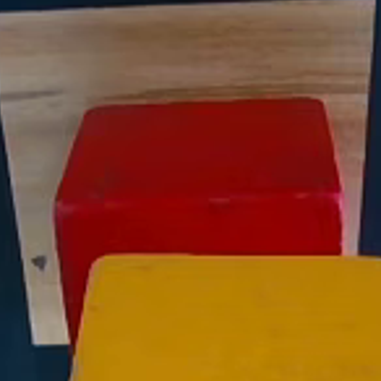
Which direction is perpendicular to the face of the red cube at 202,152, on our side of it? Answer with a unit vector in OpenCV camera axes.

[-0.05, -0.92, -0.40]

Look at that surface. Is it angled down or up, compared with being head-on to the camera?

up

